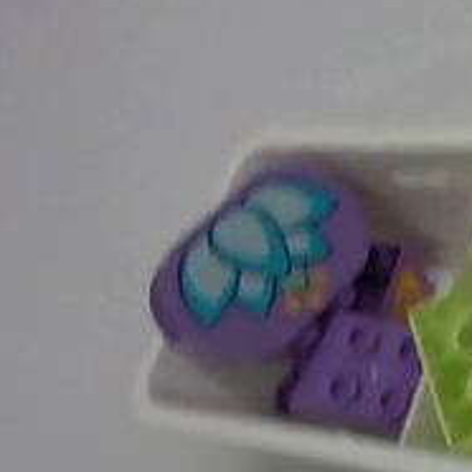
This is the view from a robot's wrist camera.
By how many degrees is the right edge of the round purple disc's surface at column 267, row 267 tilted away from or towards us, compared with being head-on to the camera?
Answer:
Away from us by 10°.
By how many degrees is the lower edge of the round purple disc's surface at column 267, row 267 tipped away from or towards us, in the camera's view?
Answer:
Towards us by 8°.
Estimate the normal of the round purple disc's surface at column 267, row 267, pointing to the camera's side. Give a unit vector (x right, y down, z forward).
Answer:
[0.16, -0.16, -0.97]
